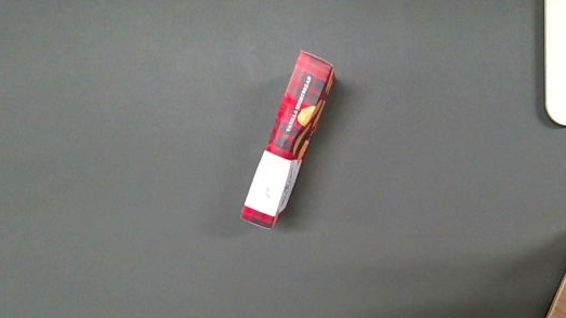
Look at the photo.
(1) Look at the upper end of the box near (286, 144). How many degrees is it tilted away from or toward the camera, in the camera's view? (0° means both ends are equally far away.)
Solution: Toward by 2°.
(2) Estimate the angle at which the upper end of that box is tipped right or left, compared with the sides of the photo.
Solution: Right by 21°.
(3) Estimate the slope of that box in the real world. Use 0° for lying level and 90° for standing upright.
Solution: 1°.
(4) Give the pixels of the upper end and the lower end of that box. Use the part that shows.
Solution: (319, 58) and (256, 224)
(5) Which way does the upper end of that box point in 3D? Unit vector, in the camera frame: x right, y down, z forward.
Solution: [0.37, -0.93, -0.07]
